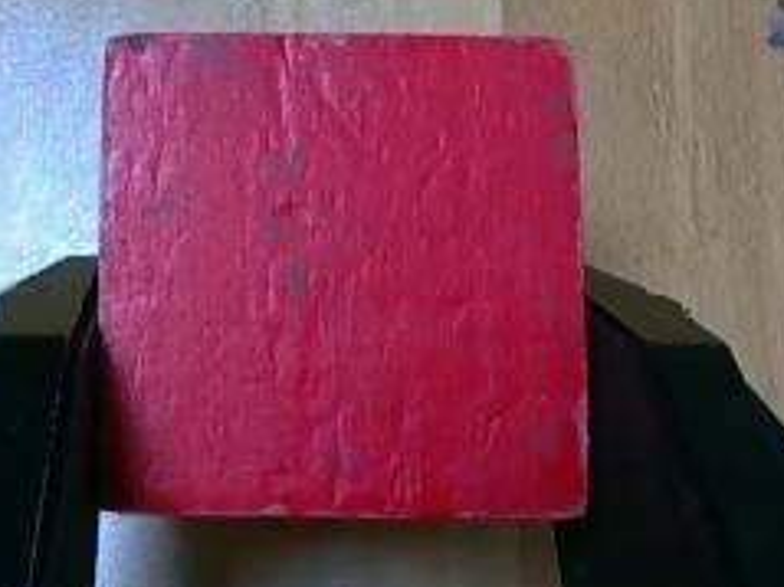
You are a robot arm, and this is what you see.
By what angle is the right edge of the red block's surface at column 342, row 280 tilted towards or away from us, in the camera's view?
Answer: 4° away from us
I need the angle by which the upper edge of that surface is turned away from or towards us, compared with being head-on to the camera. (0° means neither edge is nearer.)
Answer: 9° away from us
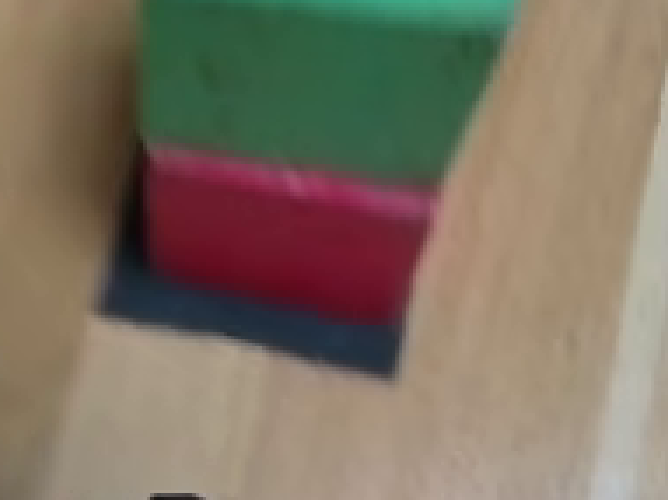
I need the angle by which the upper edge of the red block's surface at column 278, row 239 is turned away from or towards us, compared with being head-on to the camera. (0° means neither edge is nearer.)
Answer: 62° towards us
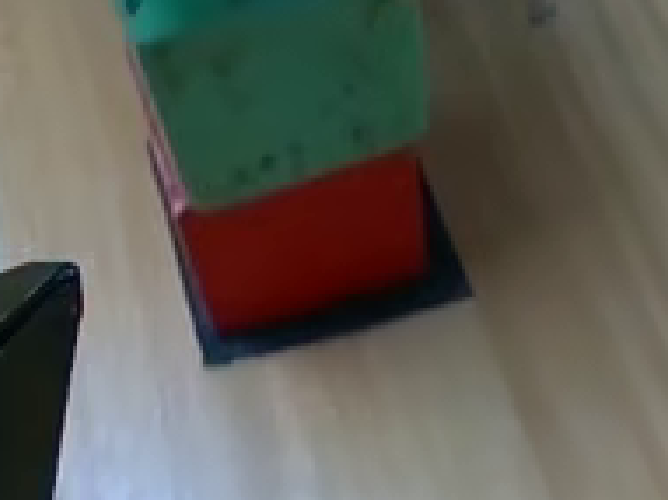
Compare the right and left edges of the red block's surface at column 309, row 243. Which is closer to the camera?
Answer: The left edge
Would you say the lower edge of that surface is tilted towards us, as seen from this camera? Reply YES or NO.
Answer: NO
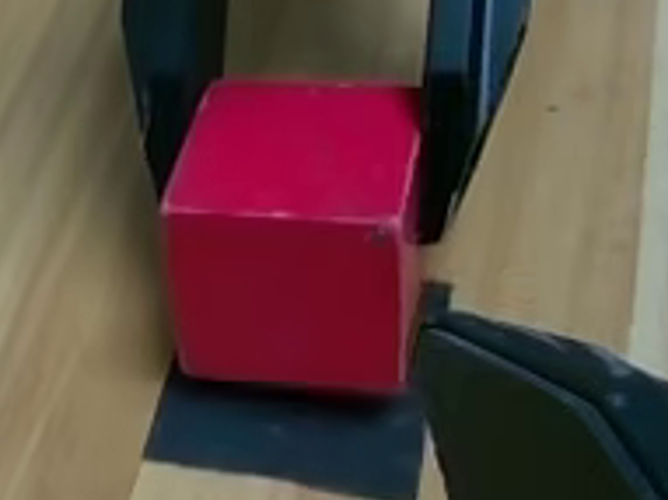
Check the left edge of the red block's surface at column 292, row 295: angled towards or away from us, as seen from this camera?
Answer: Away from us
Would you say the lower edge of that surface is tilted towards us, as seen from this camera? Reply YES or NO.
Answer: NO
